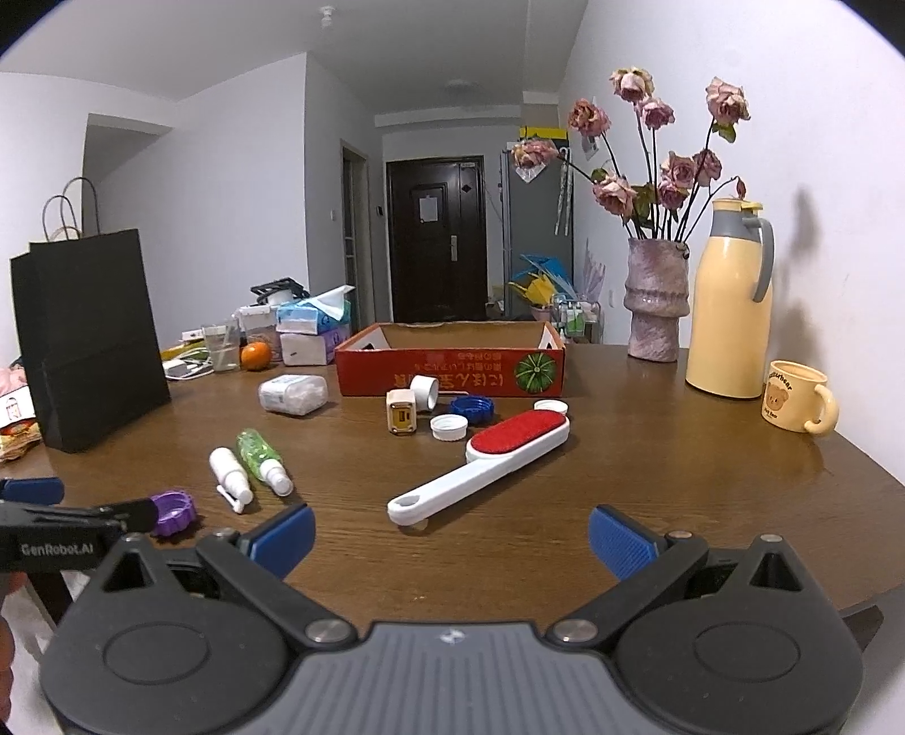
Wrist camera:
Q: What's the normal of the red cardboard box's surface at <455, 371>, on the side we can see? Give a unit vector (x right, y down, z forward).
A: x=-0.11, y=0.33, z=-0.94
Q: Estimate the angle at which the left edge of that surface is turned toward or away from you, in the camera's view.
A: 6° away from me
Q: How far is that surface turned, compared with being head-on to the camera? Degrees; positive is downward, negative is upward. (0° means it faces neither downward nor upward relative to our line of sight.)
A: 20
